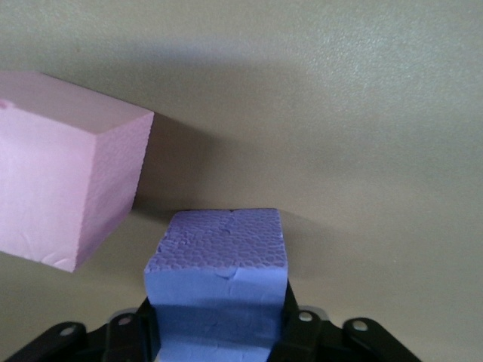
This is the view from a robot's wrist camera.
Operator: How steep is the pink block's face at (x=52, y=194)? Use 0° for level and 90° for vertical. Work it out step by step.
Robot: Normal (right, down, forward): x=-0.01, y=0.34, z=-0.94
Up: x=-0.05, y=0.35, z=-0.94
Result: 3 degrees
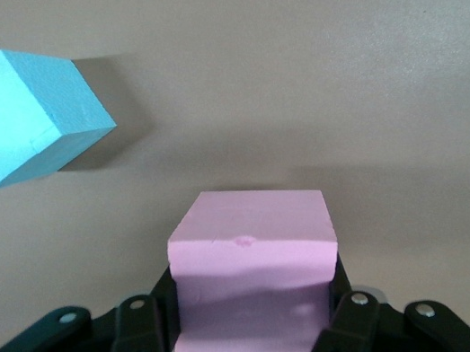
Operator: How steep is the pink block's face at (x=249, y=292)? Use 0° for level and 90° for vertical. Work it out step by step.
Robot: Normal (right, down, forward): x=-0.13, y=0.28, z=-0.95
Up: x=-0.19, y=0.23, z=-0.95
Result: 5 degrees
